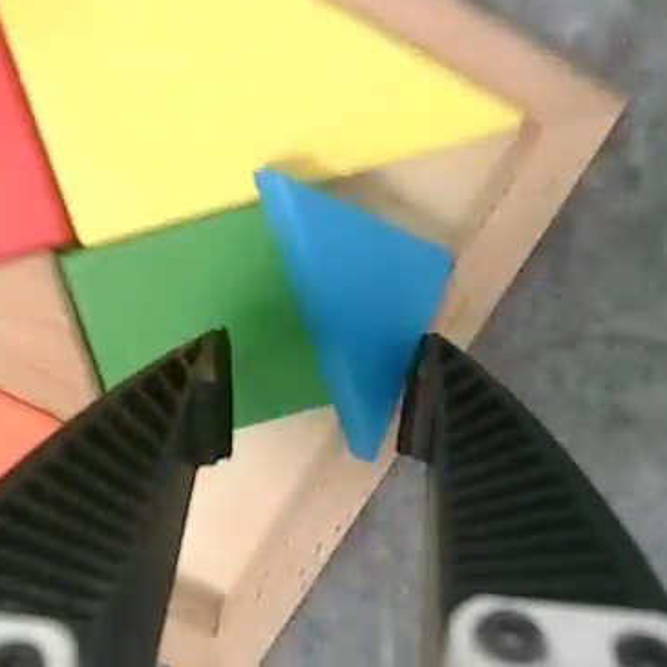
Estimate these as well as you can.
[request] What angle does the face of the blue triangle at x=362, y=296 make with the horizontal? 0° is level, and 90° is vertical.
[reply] 15°
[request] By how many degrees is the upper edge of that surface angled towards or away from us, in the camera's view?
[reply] 9° towards us
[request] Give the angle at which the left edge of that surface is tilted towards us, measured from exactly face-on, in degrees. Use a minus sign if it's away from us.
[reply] 21
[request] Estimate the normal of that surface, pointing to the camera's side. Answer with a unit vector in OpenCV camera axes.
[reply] (0.32, 0.18, -0.93)
